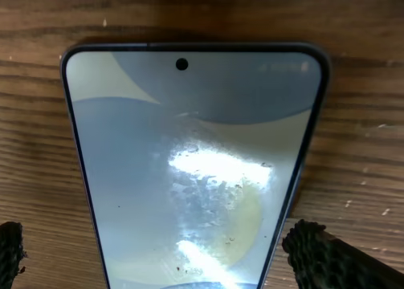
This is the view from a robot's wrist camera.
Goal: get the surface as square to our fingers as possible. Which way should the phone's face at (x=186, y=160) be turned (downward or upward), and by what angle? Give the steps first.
Normal (right, down, forward): (-0.01, 0.51, -0.86)
Fingers: (-0.18, -0.44, 0.88)
Result: turn it up by 5°

